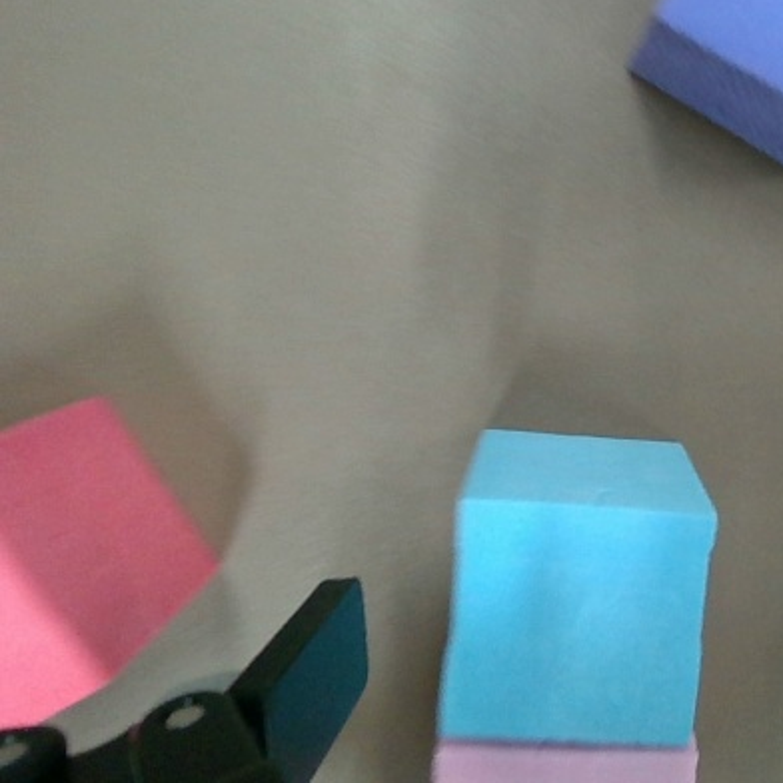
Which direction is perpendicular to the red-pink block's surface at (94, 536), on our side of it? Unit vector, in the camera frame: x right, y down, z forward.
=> x=0.82, y=-0.50, z=-0.28
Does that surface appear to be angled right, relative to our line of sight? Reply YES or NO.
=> YES
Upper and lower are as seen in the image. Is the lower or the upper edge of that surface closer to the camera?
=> The lower edge.
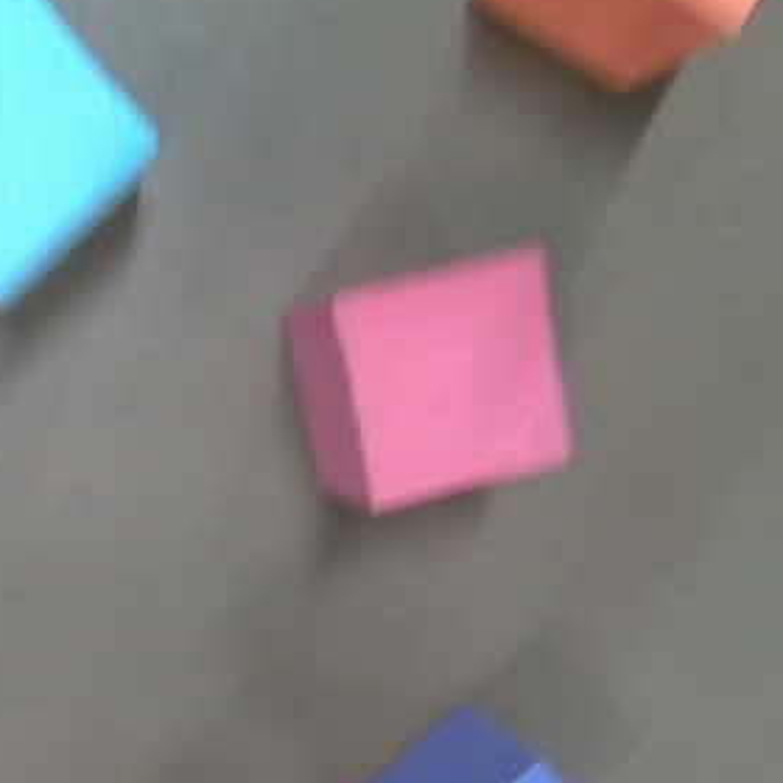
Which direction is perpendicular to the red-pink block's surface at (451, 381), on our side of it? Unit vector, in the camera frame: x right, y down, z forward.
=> x=0.29, y=0.05, z=-0.96
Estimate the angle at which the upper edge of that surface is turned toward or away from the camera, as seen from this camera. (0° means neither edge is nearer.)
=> 2° toward the camera.
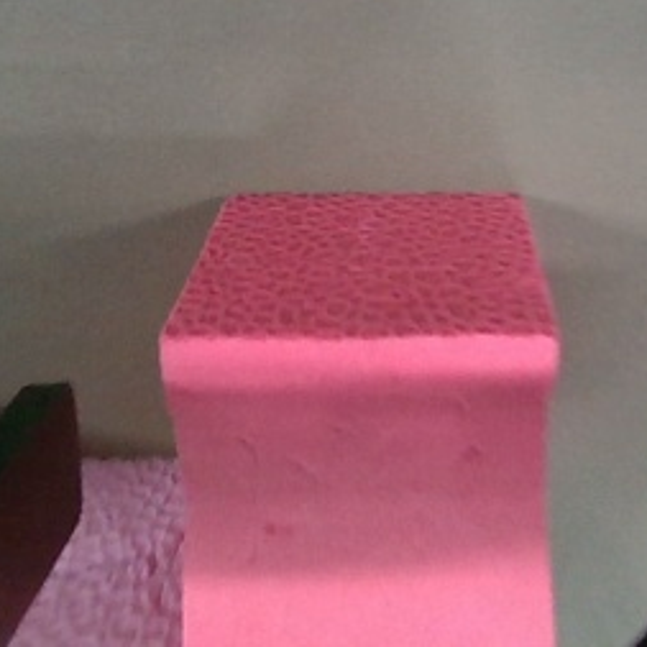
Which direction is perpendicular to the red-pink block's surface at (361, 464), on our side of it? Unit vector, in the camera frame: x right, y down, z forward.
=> x=-0.10, y=0.41, z=-0.91
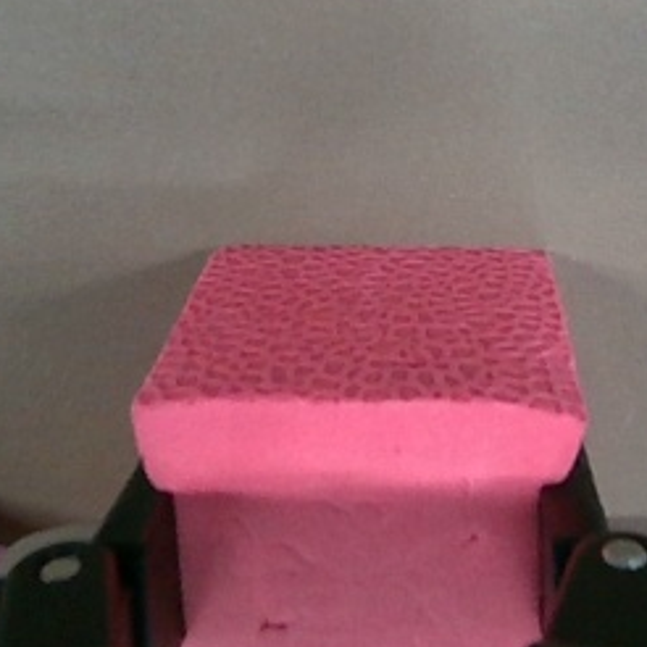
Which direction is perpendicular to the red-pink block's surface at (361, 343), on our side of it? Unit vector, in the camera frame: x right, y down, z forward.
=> x=0.00, y=-0.92, z=-0.40
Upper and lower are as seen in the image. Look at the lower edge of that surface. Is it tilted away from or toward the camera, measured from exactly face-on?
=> Toward the camera.
